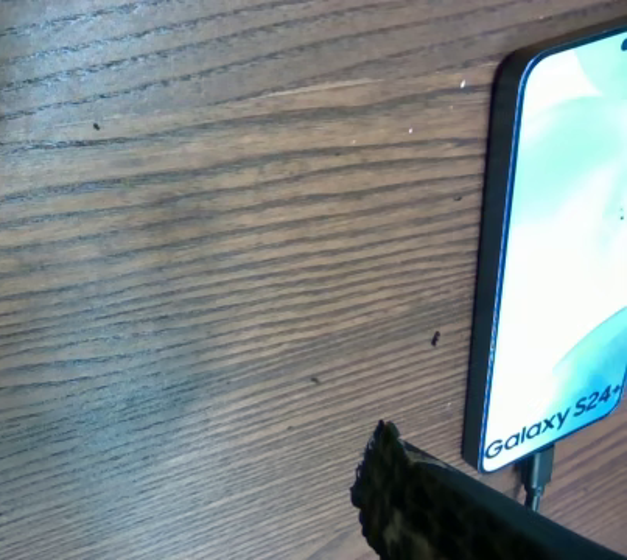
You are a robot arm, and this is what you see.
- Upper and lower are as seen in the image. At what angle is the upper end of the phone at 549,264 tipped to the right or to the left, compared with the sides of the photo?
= 4 deg right.
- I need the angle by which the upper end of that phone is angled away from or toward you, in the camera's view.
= 35 deg toward.
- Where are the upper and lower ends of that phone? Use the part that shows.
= 567,33 and 533,483
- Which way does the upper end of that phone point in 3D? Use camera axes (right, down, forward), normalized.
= x=-0.14, y=-0.84, z=-0.52
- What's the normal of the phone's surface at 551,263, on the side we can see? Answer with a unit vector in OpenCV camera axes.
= x=0.58, y=0.36, z=-0.73
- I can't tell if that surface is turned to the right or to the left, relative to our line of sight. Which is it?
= Right.
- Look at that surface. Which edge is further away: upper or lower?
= Lower.
